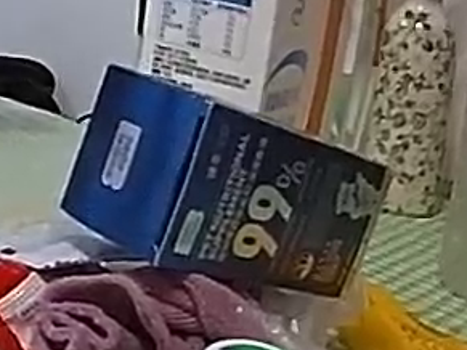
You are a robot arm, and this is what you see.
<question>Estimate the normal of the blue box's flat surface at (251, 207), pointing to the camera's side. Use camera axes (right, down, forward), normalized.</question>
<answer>[0.70, 0.31, -0.65]</answer>
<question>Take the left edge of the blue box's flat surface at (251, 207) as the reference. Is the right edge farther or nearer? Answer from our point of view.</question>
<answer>Farther.</answer>
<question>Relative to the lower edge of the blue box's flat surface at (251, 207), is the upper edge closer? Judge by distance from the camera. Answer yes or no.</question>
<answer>Yes.</answer>
